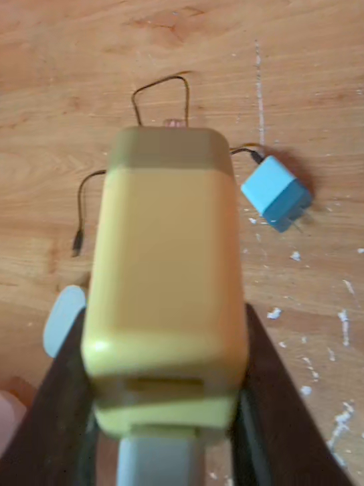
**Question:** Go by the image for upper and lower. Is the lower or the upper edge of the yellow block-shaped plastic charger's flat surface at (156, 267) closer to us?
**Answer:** lower

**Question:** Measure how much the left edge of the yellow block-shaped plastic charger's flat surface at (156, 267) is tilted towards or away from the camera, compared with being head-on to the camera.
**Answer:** 5 degrees away

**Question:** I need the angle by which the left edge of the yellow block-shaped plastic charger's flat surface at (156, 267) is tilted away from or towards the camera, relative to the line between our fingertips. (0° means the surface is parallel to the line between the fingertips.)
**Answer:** 4 degrees away

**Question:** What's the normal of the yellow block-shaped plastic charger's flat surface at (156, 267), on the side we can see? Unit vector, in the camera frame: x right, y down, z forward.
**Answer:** (-0.04, -0.37, -0.93)

